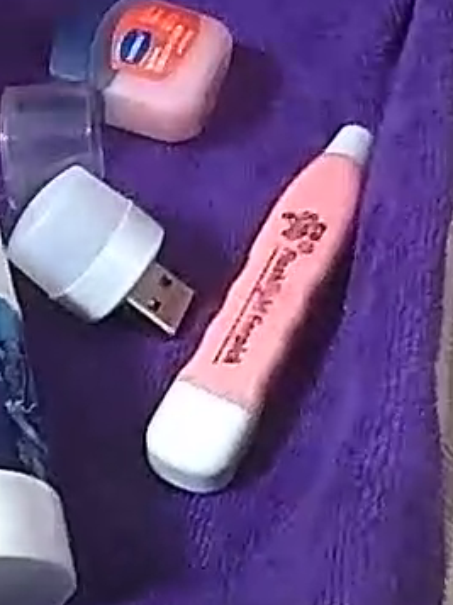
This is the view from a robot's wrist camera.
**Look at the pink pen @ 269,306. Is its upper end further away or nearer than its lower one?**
further away

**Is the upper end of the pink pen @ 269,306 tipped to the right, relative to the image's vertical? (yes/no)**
yes

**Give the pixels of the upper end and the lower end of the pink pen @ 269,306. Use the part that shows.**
360,126 and 173,485

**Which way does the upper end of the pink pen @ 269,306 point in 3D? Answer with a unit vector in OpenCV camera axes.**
(0.40, -0.73, 0.55)

